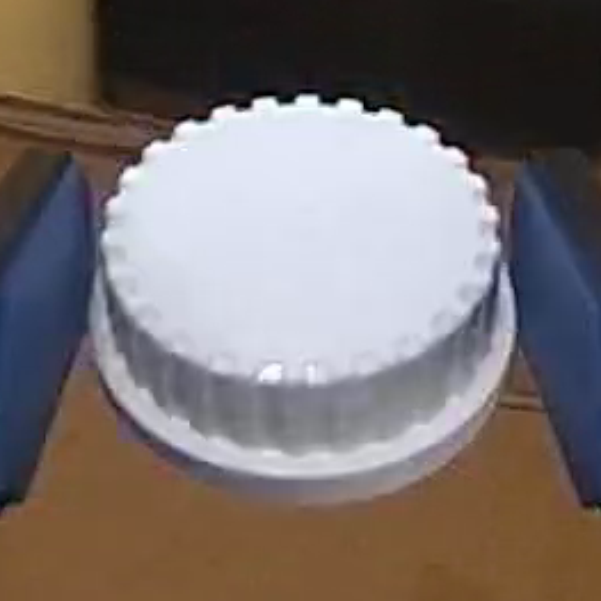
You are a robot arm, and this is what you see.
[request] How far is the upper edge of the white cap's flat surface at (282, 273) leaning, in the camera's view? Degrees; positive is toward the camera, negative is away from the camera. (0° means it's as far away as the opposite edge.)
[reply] -45
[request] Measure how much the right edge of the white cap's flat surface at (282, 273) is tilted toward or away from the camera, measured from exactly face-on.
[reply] Toward the camera by 1 deg
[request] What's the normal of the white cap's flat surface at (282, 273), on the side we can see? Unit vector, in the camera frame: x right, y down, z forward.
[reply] (0.00, -0.69, -0.72)
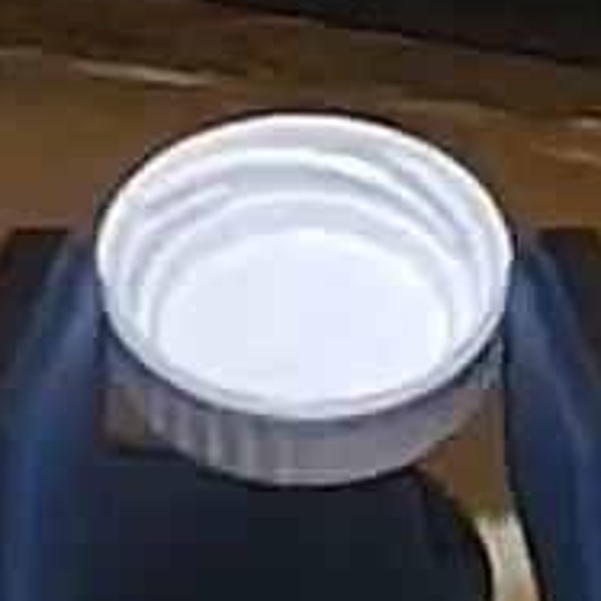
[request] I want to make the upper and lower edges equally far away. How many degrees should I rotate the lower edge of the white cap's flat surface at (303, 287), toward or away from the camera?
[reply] Turn it away from the camera by 39 deg
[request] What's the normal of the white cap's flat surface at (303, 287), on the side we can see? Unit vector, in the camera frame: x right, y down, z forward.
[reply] (0.00, -0.62, -0.78)
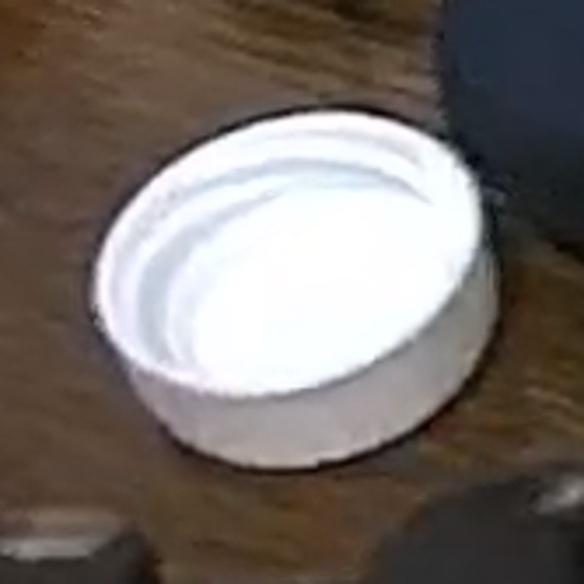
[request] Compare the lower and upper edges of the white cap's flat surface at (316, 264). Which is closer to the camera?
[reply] The lower edge
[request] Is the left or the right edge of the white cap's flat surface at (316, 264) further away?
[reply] The left edge
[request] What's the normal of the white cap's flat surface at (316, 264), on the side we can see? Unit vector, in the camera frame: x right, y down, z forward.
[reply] (-0.41, -0.60, -0.69)
